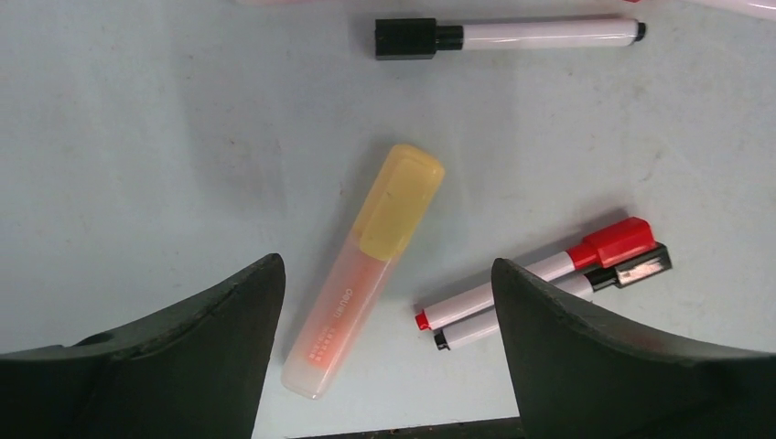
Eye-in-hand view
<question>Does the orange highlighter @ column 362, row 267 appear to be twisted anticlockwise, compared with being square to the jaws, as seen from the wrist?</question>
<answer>no</answer>
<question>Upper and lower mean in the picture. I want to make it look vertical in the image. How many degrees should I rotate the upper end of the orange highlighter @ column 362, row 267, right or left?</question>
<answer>turn it 26 degrees left</answer>
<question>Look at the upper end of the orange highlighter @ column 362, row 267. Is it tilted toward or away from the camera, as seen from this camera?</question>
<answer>toward the camera</answer>
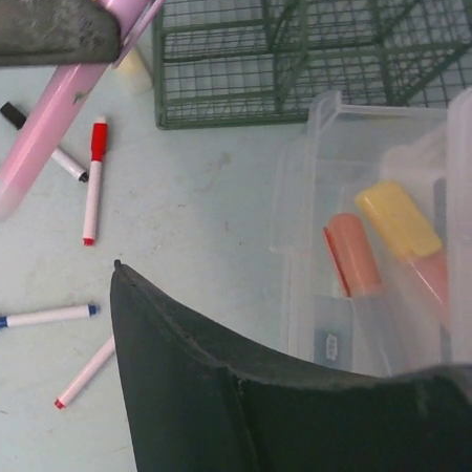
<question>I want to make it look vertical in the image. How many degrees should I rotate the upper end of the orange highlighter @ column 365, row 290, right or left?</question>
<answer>turn it 20 degrees right</answer>
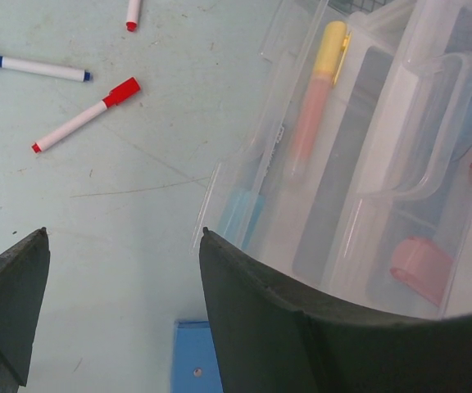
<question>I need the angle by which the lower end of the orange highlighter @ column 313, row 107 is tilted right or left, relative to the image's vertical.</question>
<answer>18 degrees left</answer>
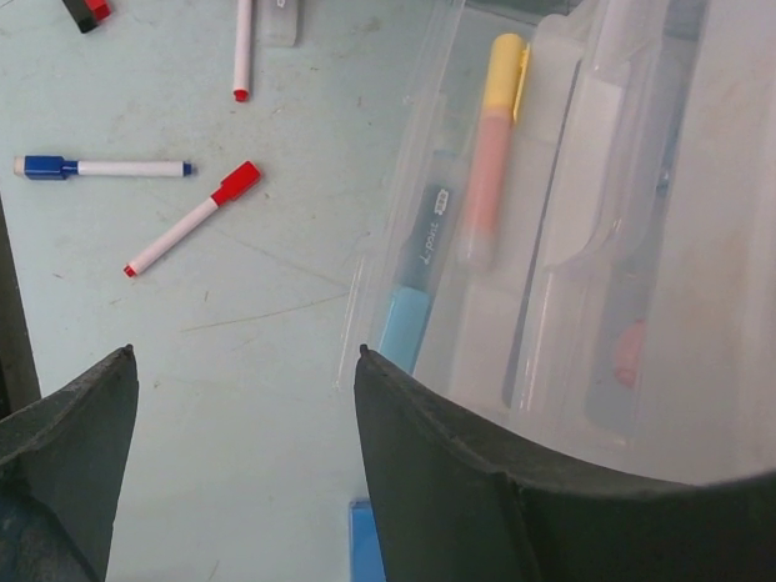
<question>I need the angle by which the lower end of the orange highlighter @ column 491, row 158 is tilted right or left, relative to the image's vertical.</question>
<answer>10 degrees left</answer>
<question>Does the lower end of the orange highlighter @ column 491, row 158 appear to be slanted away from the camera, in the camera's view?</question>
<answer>no</answer>
